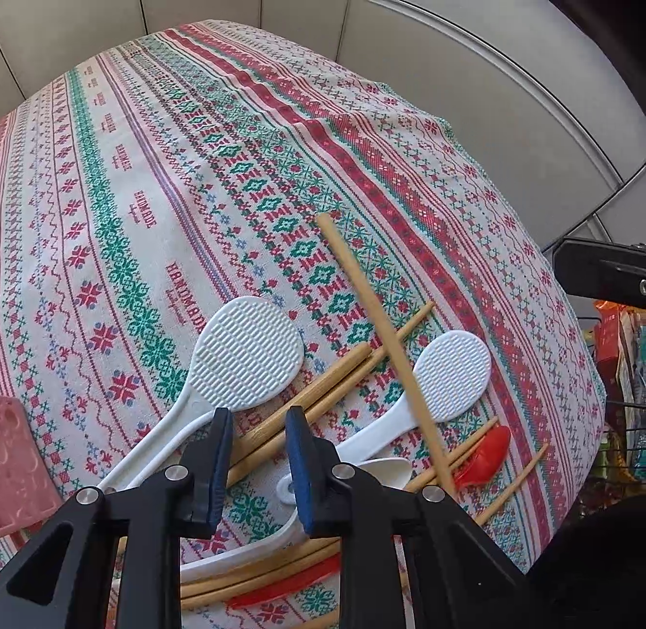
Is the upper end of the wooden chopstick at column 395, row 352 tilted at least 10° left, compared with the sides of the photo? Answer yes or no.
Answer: Yes.
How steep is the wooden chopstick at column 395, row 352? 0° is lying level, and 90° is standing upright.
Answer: 1°.
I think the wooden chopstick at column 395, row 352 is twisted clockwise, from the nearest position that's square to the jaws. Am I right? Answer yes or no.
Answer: No.
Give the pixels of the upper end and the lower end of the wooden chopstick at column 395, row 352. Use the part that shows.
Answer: column 318, row 214 and column 451, row 498
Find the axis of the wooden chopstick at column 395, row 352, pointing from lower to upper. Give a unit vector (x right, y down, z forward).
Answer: [-0.44, -0.87, 0.21]
